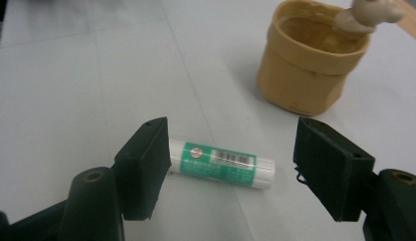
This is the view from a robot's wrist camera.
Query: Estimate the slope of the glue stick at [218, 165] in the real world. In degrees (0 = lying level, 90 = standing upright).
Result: 0°.
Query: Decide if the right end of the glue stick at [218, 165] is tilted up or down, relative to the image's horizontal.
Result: Down.
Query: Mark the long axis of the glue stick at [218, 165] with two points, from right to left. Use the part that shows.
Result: [273, 176] and [166, 154]
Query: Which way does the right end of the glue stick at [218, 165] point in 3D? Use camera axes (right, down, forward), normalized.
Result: (0.98, 0.19, -0.10)
